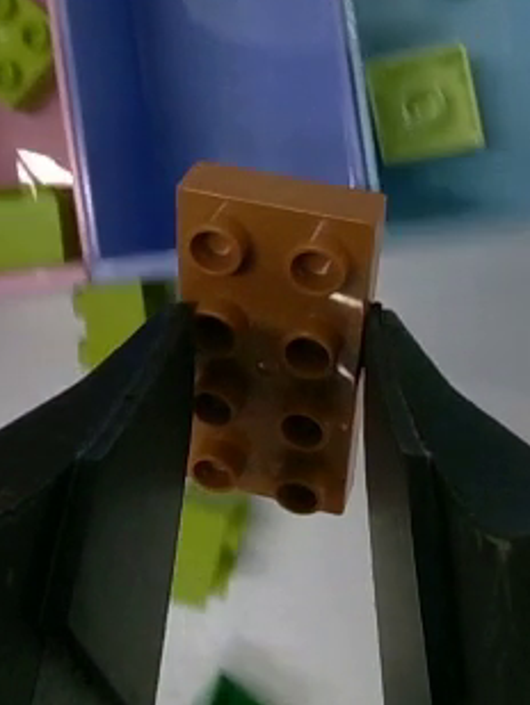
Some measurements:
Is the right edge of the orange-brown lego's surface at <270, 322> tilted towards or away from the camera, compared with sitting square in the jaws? towards
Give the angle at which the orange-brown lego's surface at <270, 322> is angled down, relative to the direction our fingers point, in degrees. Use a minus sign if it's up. -23
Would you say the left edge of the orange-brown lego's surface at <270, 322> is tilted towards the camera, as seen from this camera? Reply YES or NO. NO
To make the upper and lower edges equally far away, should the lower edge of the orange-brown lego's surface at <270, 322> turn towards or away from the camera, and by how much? turn it towards the camera by 34°
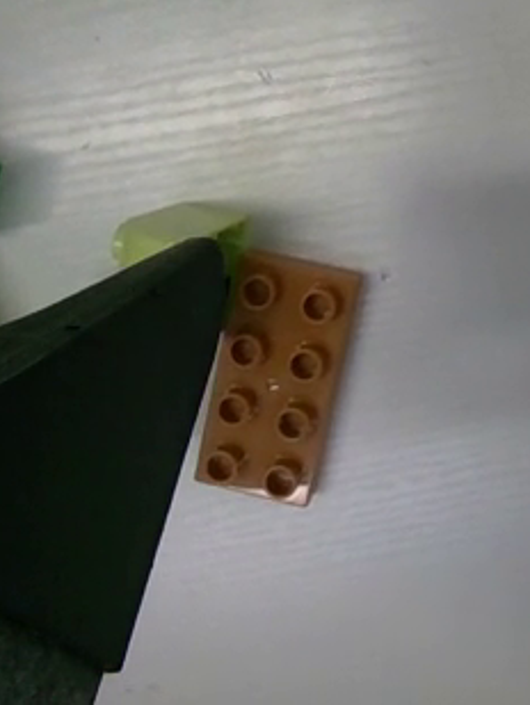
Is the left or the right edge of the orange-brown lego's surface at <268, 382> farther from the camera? left
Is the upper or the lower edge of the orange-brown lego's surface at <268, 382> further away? lower
